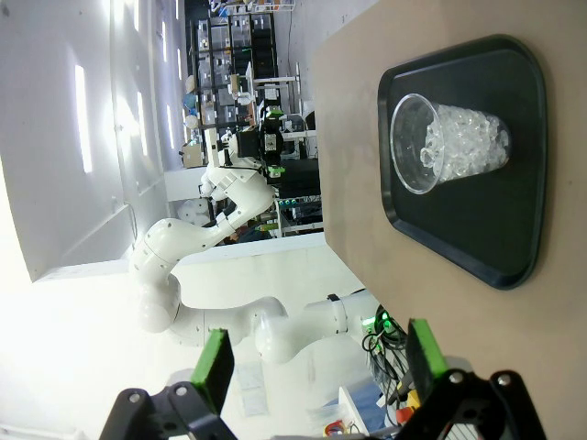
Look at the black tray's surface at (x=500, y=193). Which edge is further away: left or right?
left

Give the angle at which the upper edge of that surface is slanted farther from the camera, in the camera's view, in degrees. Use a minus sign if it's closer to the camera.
-7

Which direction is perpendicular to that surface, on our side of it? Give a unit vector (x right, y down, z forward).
x=-0.97, y=0.14, z=-0.18

